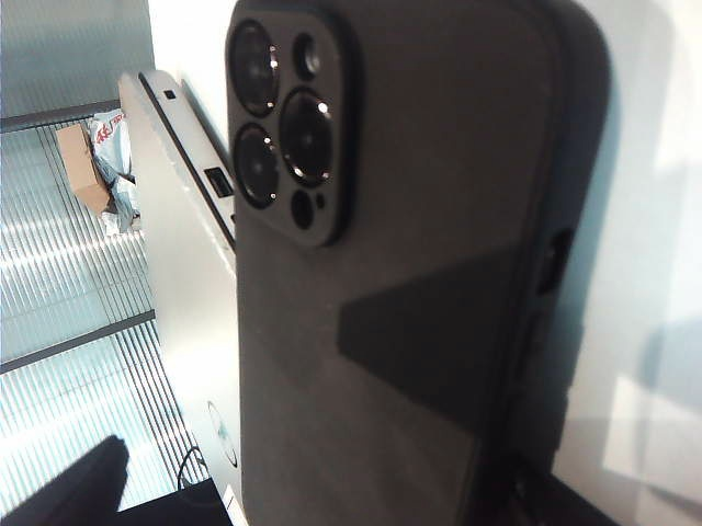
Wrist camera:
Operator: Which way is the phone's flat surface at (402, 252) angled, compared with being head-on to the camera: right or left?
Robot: Left
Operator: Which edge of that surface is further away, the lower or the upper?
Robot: Lower
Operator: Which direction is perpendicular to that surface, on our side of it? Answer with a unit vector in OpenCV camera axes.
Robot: x=-0.77, y=0.26, z=-0.58
